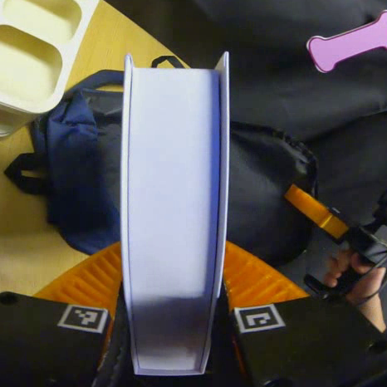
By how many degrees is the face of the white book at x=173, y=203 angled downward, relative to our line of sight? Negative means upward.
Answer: 11
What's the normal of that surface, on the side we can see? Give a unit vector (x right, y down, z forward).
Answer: (0.11, 0.15, -0.98)
